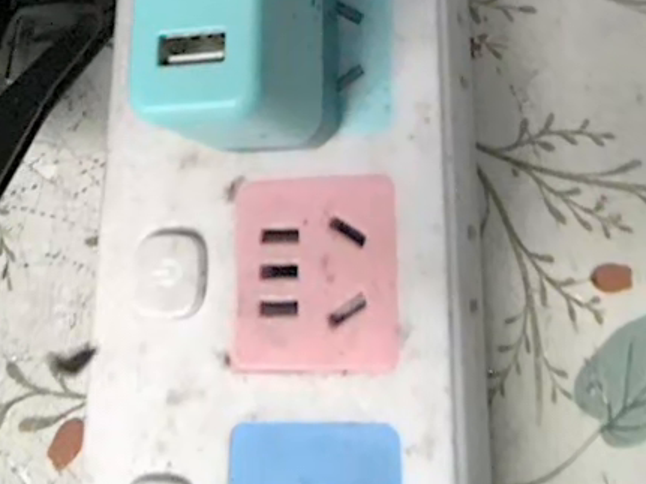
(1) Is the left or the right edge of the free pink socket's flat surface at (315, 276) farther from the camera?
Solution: the left edge
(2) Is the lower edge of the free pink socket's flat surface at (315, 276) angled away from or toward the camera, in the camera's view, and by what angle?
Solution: 0 deg
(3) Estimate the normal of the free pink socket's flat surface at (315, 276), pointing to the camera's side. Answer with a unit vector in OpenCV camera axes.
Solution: x=-0.31, y=-0.03, z=-0.95
